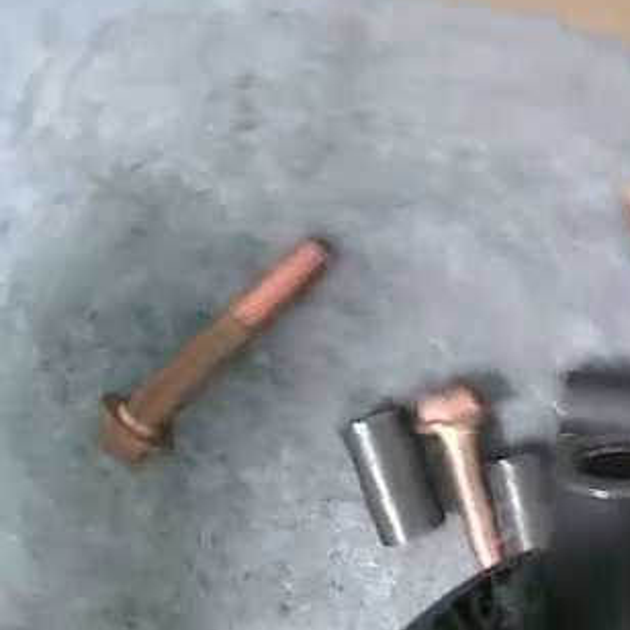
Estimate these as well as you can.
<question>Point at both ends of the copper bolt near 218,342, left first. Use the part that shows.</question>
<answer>105,452 and 323,241</answer>
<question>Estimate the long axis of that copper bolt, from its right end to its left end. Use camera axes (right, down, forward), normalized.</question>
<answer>[-0.68, 0.70, 0.23]</answer>
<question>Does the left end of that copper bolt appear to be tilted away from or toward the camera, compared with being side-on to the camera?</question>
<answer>away from the camera</answer>
